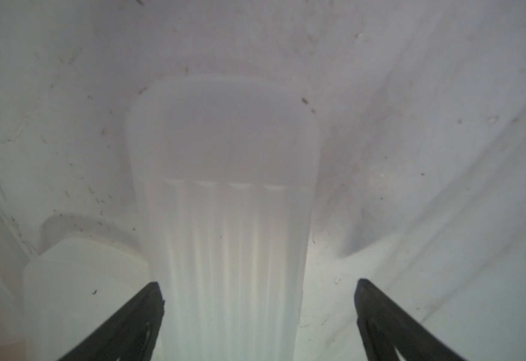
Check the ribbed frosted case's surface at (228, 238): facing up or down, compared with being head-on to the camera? down
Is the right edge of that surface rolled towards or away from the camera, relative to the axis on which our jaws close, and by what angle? towards the camera by 4°
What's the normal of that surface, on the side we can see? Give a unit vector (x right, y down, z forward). [-0.04, 0.36, -0.93]
